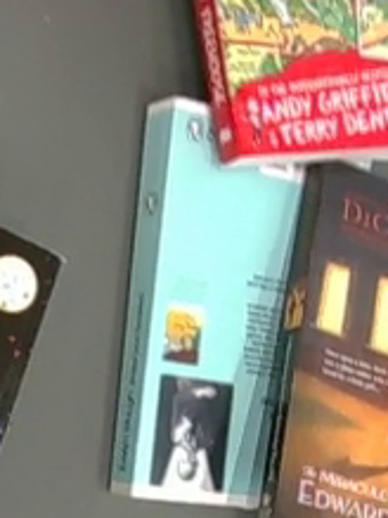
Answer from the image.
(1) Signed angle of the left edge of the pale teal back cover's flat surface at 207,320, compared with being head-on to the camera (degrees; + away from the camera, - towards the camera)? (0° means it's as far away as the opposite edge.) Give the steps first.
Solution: Normal (right, down, forward): [0.58, -0.13, -0.80]
Result: -37
